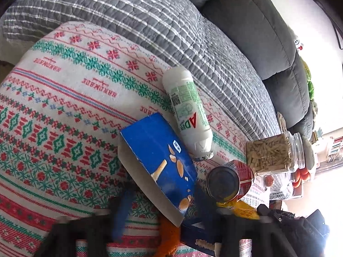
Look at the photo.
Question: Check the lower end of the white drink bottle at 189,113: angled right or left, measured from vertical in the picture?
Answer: right

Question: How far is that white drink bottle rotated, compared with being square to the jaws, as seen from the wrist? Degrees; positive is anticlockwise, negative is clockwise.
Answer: 18

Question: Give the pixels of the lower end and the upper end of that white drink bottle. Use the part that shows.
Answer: 203,160 and 172,67

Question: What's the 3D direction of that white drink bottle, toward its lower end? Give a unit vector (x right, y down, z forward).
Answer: (0.30, 0.95, -0.01)

